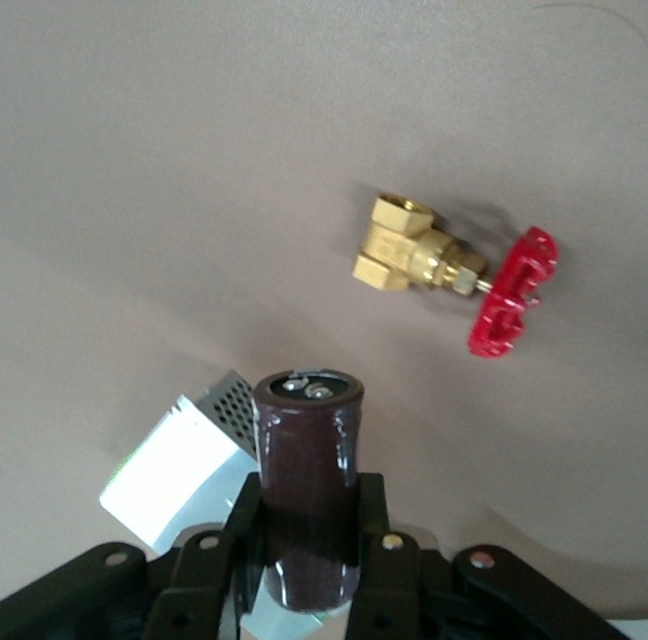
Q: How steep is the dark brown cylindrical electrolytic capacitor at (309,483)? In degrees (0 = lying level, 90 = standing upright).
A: 11 deg.
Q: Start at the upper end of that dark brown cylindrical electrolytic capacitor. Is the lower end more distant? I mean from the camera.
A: Yes.
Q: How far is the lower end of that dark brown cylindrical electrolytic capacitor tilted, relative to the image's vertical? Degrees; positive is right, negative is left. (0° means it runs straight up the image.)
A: 1
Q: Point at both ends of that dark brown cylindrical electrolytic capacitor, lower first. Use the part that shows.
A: (312,610) and (307,370)
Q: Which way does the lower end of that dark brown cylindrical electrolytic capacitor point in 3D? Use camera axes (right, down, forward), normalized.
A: [0.01, 0.99, 0.16]
